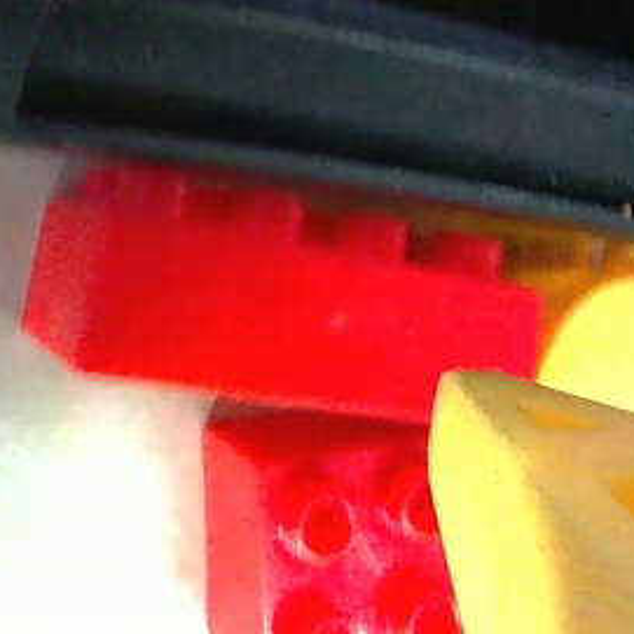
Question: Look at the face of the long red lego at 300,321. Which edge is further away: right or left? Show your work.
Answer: Normal (right, down, forward): x=0.48, y=0.14, z=-0.87
Result: Right

